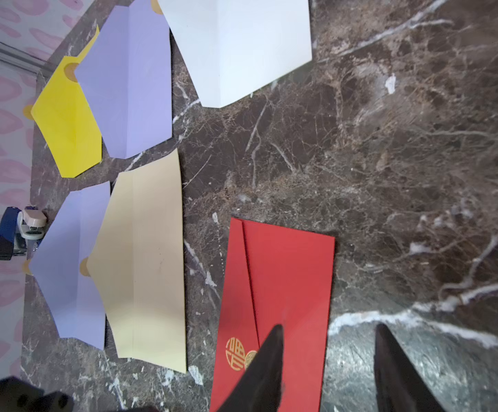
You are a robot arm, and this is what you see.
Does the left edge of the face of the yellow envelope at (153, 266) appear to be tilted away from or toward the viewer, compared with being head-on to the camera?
Away
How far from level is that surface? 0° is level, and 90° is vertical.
0°
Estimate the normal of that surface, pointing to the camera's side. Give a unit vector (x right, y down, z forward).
x=-0.72, y=-0.06, z=-0.69
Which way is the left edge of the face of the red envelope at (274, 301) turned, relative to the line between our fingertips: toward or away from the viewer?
Away
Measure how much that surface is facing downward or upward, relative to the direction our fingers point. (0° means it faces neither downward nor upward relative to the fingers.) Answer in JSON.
{"direction": "up", "degrees": 31}
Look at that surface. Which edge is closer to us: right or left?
The right edge
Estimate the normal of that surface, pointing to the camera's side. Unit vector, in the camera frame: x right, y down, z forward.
x=-0.72, y=-0.07, z=-0.69
